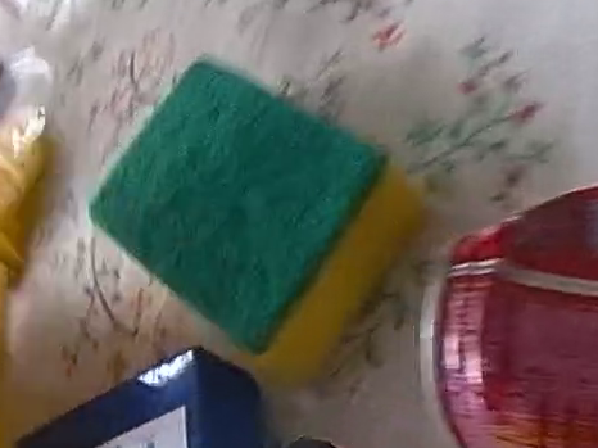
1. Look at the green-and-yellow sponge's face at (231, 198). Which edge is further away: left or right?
left
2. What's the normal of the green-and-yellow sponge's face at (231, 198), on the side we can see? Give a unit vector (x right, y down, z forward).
x=-0.55, y=-0.43, z=-0.71
